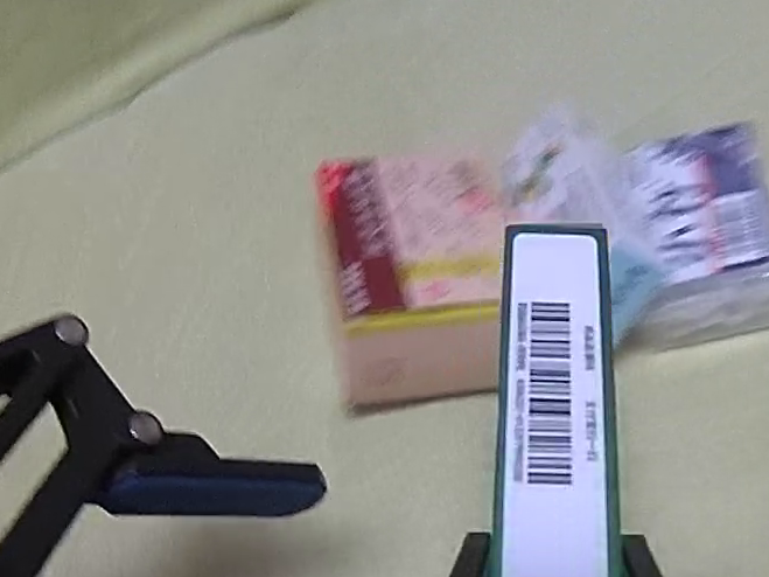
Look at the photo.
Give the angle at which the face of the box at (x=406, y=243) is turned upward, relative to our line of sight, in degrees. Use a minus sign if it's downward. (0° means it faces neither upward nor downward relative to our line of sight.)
51
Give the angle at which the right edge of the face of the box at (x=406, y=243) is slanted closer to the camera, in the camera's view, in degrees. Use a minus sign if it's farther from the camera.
6
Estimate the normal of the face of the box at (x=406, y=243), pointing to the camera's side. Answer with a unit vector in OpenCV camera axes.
x=-0.09, y=-0.74, z=-0.67
